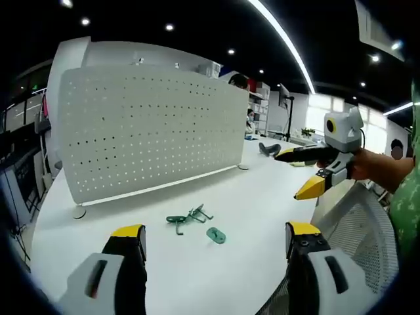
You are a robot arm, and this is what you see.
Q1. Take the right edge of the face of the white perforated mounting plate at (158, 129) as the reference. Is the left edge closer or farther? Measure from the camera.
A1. Closer.

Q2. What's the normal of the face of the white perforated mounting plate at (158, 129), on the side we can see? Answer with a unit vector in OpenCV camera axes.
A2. (0.65, 0.28, -0.71)

